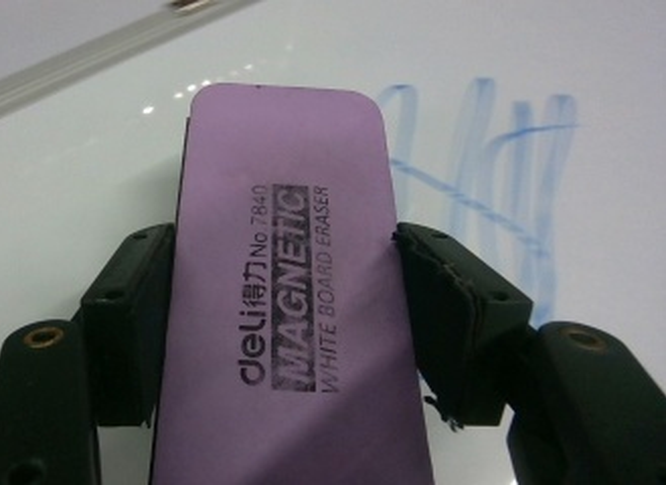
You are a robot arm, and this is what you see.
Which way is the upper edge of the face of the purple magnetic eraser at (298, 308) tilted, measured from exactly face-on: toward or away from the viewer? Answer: Away from the viewer
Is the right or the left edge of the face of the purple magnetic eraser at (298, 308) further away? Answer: The right edge
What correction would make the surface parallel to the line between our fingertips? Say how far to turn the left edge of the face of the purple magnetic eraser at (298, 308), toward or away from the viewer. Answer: Turn it away from the viewer by 3 deg
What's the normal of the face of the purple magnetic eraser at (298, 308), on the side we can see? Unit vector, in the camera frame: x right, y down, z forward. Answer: [0.23, -0.40, -0.89]
